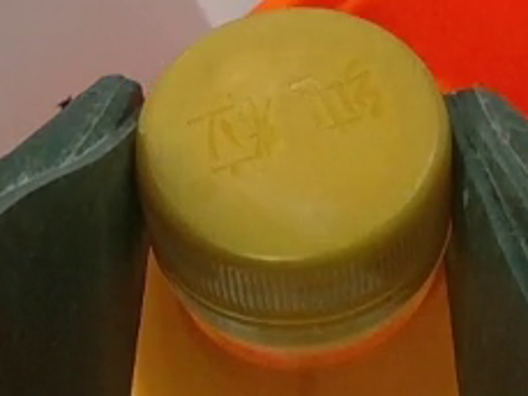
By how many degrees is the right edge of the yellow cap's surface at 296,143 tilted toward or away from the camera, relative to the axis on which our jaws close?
toward by 4 degrees

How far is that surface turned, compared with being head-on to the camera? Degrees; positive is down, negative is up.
-31

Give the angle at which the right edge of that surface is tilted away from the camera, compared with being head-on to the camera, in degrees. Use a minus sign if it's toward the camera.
-6

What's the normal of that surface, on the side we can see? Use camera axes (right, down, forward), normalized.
(-0.11, -0.47, -0.87)

